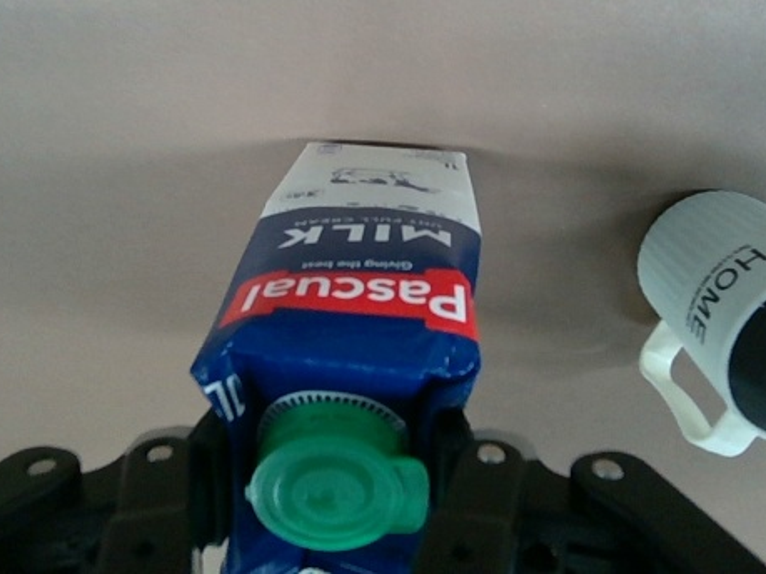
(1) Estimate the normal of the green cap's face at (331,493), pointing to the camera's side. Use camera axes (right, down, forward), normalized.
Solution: x=-0.02, y=0.33, z=-0.95
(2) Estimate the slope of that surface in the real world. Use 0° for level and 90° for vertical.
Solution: 8 degrees
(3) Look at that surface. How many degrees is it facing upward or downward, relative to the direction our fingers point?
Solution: 5 degrees down
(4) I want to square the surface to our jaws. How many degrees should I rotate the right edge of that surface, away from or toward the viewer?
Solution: Turn it 1 degree away from the viewer
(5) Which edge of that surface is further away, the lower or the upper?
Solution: Lower
